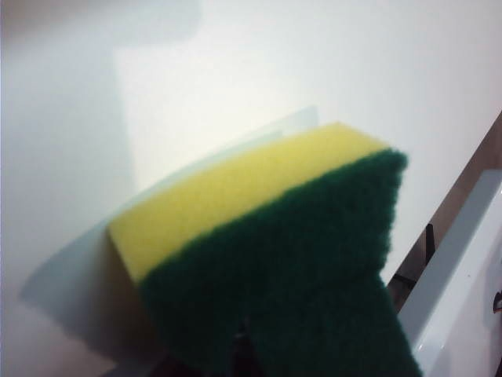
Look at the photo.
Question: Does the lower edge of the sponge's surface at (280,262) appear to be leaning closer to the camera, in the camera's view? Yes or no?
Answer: no

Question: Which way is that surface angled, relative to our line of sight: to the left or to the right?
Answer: right

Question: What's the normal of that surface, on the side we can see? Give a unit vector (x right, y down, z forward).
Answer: x=0.40, y=0.23, z=-0.89

